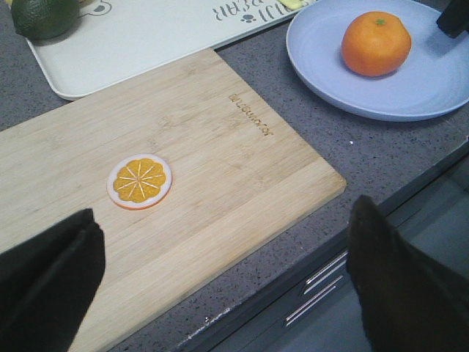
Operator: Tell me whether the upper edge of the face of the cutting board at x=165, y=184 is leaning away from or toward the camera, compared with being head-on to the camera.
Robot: away
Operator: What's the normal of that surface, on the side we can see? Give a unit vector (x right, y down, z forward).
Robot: [0.01, -0.54, -0.84]
